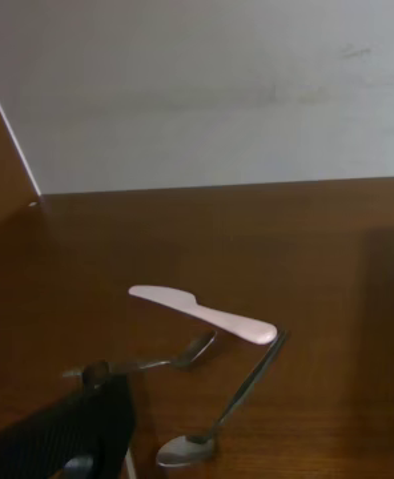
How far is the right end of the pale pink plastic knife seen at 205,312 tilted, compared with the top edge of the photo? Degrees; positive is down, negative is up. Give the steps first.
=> Ends: right 274,340; left 133,282
Result: 22
